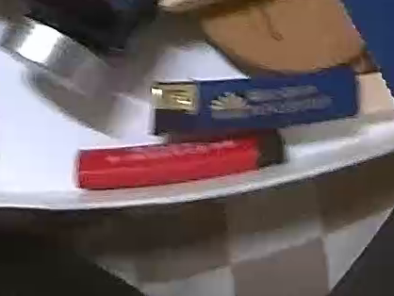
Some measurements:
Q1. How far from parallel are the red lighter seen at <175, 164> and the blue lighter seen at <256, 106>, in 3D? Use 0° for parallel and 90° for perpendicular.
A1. 4 deg

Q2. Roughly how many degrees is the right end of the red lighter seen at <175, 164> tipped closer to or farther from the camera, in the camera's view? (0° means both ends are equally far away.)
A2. 1 deg farther

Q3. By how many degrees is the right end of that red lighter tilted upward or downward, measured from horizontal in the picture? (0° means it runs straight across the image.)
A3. 6 deg up

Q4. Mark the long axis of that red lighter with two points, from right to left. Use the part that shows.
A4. <275, 150> and <73, 171>

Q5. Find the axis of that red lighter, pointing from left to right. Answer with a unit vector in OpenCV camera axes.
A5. (0.99, -0.10, 0.06)

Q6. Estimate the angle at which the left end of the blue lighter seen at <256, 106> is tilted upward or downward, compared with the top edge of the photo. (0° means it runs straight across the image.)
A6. 6 deg down

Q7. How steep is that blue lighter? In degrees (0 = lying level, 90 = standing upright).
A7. 2 deg

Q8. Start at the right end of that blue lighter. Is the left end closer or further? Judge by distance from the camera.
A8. closer

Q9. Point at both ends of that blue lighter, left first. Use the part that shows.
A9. <151, 112> and <360, 90>

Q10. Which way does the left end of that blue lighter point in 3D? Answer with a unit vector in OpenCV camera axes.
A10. (-1.00, 0.03, -0.09)

